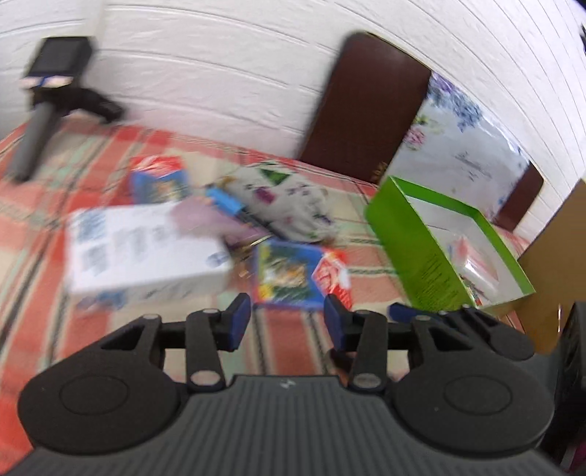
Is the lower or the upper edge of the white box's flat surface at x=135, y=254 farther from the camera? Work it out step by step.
Normal (right, down, forward): (0.40, -0.63, -0.66)
Result: Upper.
